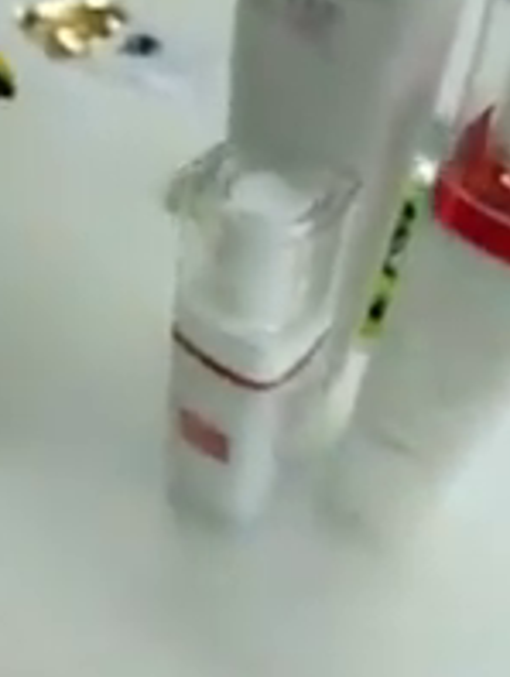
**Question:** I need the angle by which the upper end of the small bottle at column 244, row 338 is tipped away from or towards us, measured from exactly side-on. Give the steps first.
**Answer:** Ends: upper column 272, row 155; lower column 215, row 520
Axis, lower to upper (right, down, forward): x=0.12, y=-0.71, z=-0.69
Result: 48° towards us

